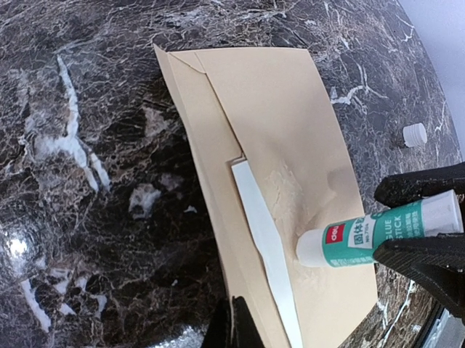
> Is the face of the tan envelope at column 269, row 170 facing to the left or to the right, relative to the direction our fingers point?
right
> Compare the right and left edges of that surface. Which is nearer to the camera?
left
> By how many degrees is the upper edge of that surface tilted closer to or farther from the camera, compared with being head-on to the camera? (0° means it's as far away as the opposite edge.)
11° farther
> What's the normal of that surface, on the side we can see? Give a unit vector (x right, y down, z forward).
(0.47, -0.14, -0.87)
